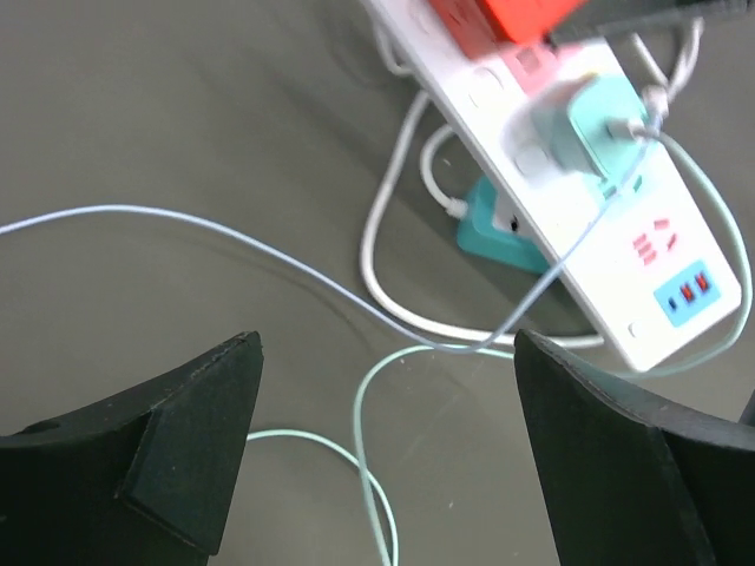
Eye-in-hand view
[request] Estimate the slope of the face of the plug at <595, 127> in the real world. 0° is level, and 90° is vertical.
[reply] 33°
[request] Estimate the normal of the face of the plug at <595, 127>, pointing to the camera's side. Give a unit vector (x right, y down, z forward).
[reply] (0.07, 0.28, -0.96)
